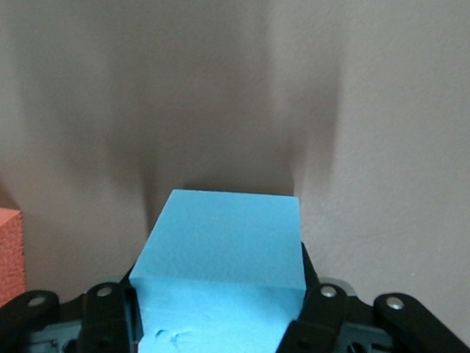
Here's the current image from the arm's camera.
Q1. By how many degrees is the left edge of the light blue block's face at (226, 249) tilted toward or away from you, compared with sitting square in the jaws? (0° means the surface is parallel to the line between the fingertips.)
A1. toward by 3 degrees

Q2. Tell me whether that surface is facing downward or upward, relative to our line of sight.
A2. up

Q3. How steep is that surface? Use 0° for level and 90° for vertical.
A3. 84 degrees

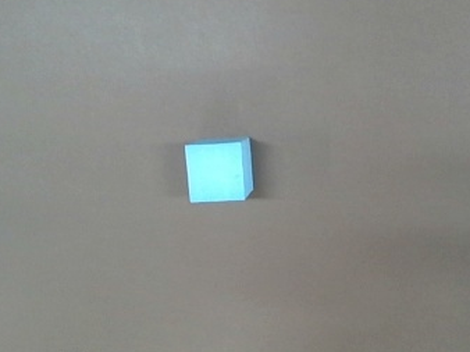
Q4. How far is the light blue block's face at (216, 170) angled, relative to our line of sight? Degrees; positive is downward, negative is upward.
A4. 9

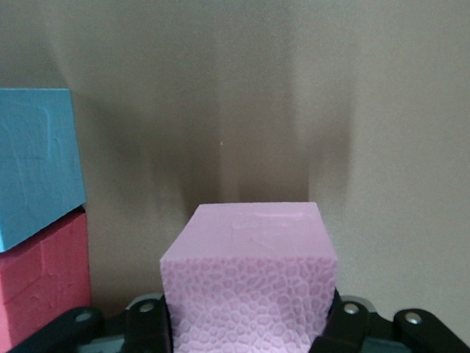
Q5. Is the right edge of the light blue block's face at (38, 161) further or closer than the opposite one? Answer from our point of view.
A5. further

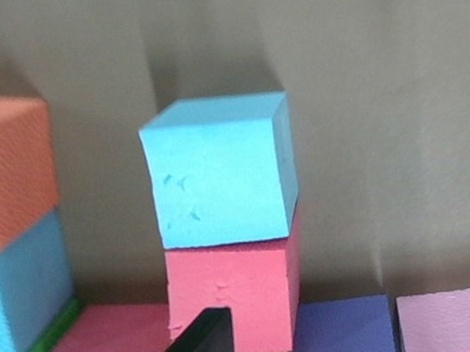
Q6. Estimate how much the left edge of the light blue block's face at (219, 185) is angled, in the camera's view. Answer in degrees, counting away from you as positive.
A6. 11

